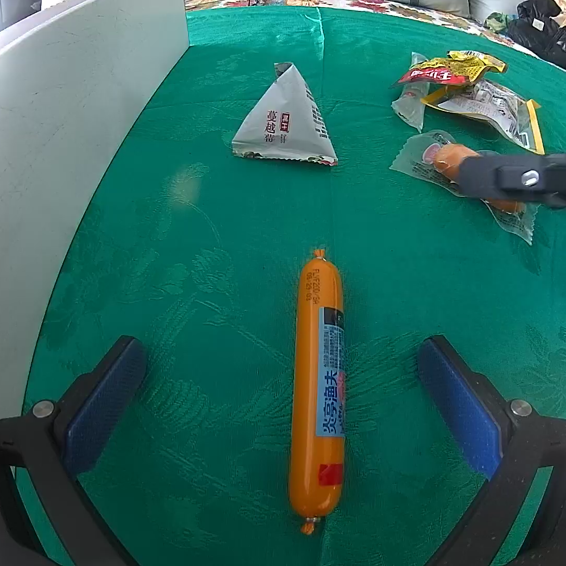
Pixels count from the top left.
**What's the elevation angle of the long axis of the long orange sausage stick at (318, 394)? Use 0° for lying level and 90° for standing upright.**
3°.

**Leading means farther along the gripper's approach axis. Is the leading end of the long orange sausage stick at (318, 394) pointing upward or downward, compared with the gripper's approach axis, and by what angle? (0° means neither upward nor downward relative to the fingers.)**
42° up.

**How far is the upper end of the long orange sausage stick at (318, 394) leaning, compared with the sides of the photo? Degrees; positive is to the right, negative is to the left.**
2

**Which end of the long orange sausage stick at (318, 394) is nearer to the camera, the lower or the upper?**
Lower.

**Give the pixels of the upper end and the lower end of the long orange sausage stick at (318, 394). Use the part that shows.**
(321, 249) and (310, 534)

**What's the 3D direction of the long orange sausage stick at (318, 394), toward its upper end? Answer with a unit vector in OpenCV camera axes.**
x=0.06, y=-0.90, z=0.44

